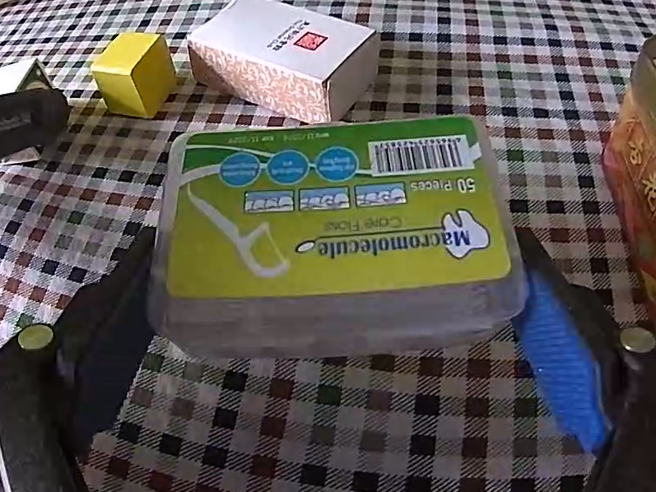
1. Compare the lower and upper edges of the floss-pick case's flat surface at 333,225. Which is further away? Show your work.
Normal (right, down, forward): [-0.06, -0.42, -0.90]
Result: the upper edge
